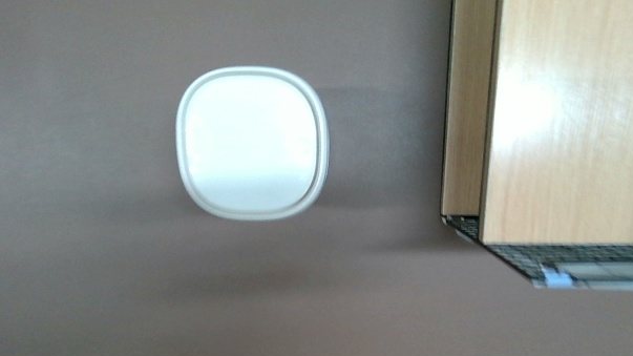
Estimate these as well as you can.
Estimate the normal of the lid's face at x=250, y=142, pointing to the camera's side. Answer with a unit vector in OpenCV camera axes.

x=-0.05, y=0.07, z=-1.00

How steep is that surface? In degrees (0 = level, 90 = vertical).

1 degree

